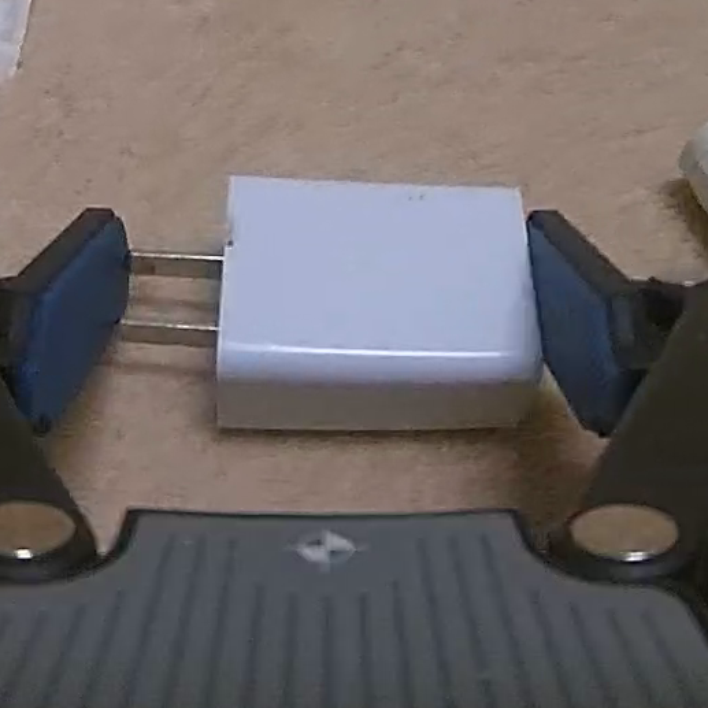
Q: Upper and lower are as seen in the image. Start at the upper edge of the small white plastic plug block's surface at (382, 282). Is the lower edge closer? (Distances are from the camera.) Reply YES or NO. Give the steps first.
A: Normal (right, down, forward): x=0.06, y=-0.44, z=-0.90
Result: YES
